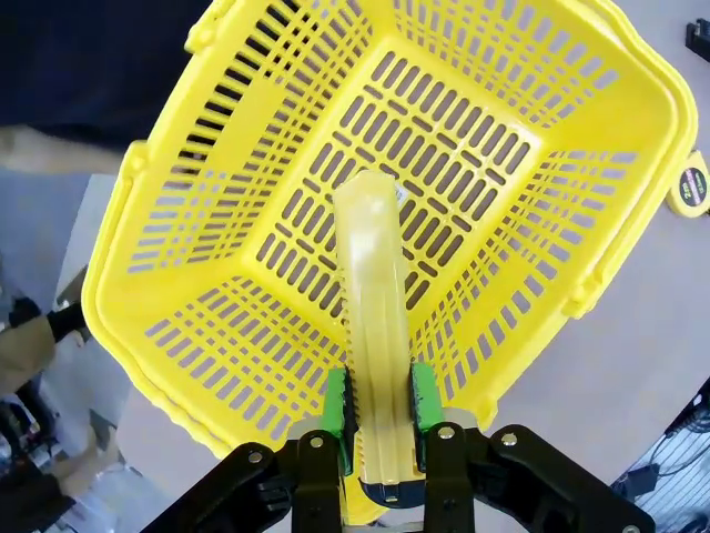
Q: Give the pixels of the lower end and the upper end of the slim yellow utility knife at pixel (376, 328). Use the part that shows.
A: (389, 485) and (360, 171)
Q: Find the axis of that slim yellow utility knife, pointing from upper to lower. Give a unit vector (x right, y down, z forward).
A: [0.10, 0.98, 0.18]
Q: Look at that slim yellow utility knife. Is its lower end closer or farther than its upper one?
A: farther
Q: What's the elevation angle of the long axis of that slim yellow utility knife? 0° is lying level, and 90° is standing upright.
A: 1°
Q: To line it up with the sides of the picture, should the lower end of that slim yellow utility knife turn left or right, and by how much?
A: turn it 5° left
